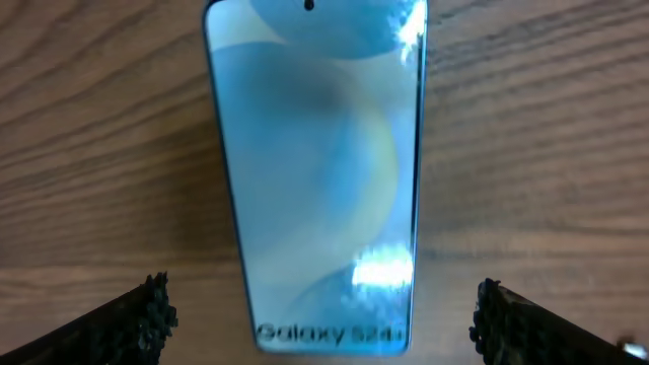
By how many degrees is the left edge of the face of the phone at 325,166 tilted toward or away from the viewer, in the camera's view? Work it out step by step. Normal (right, down, forward): x=-0.09, y=0.36, z=-0.93
Result: 5° away
